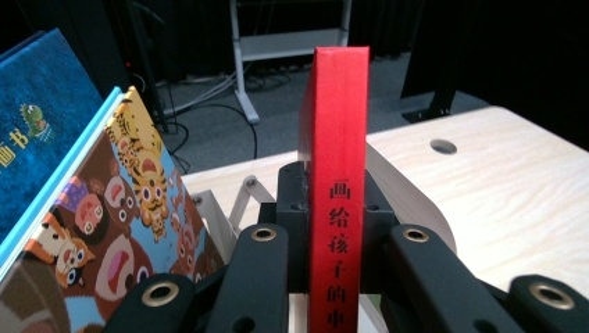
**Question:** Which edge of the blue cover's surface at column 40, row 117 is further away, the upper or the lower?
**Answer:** upper

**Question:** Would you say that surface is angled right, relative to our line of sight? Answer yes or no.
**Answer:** yes

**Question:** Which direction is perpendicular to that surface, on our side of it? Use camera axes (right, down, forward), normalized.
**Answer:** (0.98, -0.18, 0.03)

